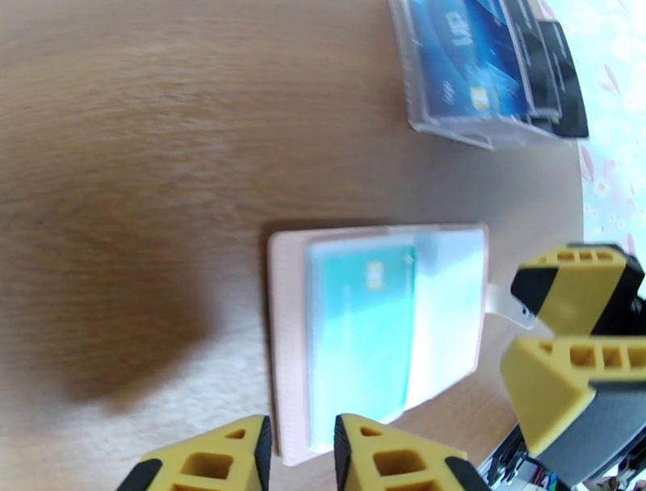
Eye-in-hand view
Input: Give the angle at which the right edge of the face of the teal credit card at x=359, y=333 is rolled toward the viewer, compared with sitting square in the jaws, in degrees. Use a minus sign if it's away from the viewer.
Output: -30
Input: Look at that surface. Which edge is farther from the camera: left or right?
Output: The right edge.
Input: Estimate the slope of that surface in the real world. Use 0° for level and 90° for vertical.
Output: 1 degree.
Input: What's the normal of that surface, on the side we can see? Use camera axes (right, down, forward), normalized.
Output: [0.54, 0.07, -0.84]
